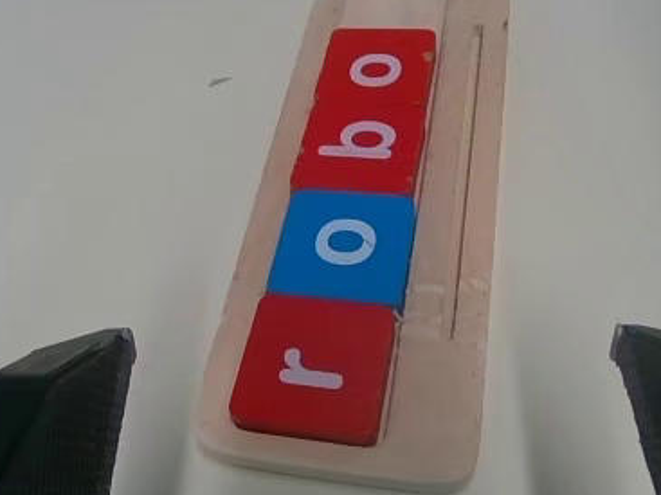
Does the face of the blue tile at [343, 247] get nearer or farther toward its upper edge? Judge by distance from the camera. Farther
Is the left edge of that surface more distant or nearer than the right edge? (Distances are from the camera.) More distant
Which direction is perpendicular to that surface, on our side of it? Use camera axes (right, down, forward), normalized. x=-0.13, y=-0.61, z=-0.78
